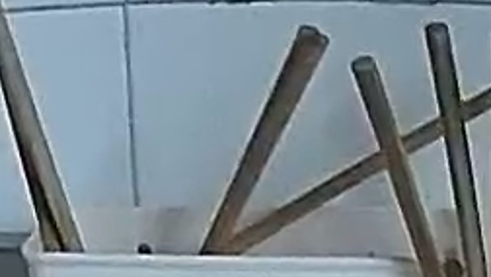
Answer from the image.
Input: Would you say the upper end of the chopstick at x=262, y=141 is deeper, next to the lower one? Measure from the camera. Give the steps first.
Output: Ends: upper x=318, y=28; lower x=208, y=256
Axis, lower to upper (right, down, forward): x=0.38, y=-0.83, z=-0.41
Result: No
